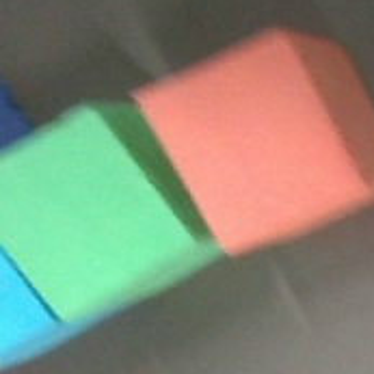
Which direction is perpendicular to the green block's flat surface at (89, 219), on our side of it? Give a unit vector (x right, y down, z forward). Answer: x=-0.46, y=0.09, z=-0.88
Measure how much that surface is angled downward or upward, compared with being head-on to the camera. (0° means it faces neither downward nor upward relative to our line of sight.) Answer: 9 degrees down
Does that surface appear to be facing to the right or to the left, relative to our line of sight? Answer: Left
